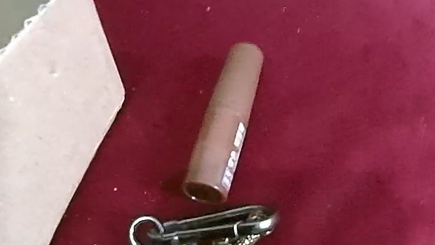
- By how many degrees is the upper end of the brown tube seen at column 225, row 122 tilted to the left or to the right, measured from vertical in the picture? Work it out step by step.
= Ends: upper column 249, row 43; lower column 202, row 202
Result: 16 deg to the right
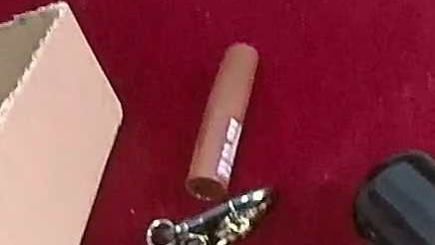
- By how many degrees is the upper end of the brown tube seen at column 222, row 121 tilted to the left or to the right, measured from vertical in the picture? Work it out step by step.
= Ends: upper column 246, row 43; lower column 201, row 200
Result: 16 deg to the right
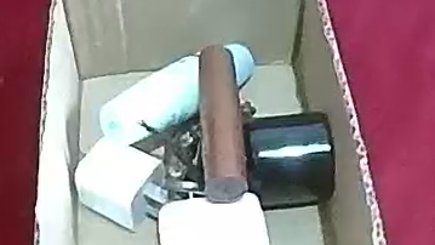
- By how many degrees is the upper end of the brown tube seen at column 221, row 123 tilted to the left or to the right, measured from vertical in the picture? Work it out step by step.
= Ends: upper column 214, row 44; lower column 228, row 202
Result: 5 deg to the left
